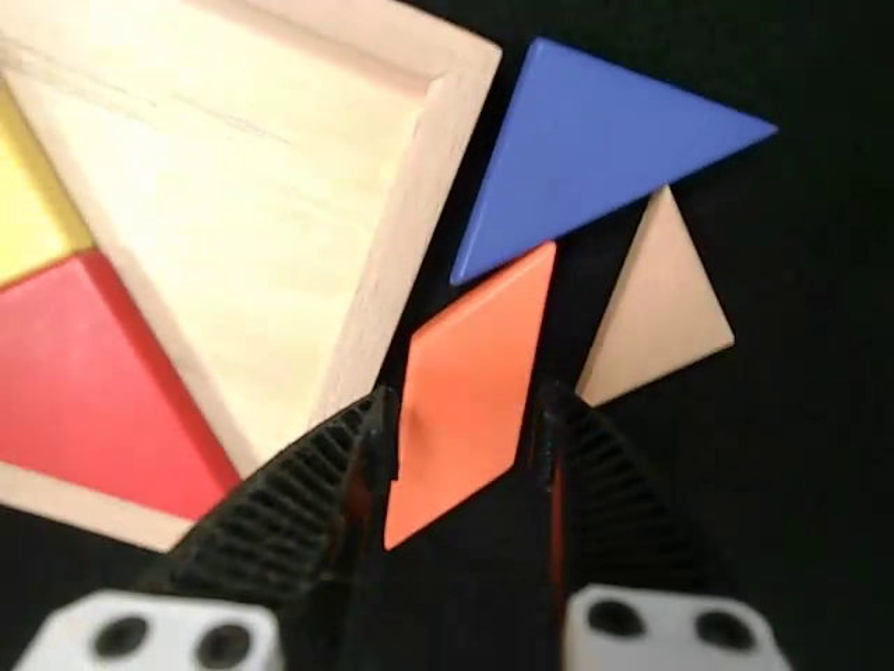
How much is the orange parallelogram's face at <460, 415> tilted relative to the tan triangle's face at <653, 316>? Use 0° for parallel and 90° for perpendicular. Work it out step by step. Normal (right, down, forward): x=0.08, y=0.26, z=-0.96
Other normal: x=0.01, y=0.28, z=-0.96
Result: 4 deg.
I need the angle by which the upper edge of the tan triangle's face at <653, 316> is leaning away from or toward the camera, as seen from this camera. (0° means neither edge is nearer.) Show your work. Normal (right, down, forward): x=0.01, y=0.28, z=-0.96
Result: Toward the camera by 15 deg.
